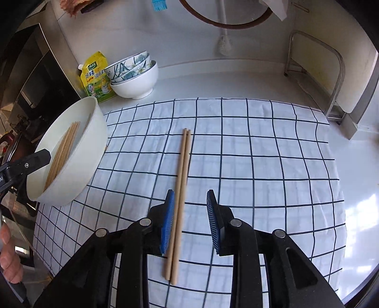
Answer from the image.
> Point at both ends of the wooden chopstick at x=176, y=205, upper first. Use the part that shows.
x=185, y=128 and x=168, y=280
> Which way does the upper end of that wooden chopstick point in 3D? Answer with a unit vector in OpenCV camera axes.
[0.09, -0.85, 0.53]
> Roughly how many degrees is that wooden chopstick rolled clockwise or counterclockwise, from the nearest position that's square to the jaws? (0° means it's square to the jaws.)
CW by 7°
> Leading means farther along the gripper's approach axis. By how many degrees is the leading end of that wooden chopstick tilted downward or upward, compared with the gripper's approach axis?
Up by 46°
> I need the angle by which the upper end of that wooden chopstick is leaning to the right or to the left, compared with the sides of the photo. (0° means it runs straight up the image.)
Right by 7°
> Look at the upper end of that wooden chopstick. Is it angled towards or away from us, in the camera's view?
Away
